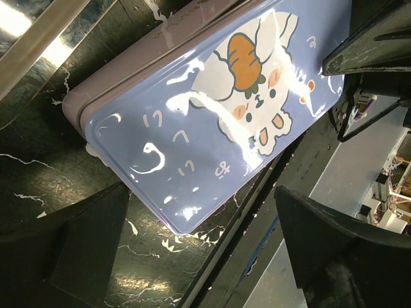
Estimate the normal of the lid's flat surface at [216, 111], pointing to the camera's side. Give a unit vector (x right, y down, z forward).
[0.56, 0.43, -0.71]
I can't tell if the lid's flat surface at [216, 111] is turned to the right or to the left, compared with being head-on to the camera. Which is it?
To the right.
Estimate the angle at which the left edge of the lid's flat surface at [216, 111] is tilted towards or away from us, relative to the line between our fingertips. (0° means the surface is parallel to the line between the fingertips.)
34 degrees towards us.
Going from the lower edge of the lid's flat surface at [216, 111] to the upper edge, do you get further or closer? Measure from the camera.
Closer.
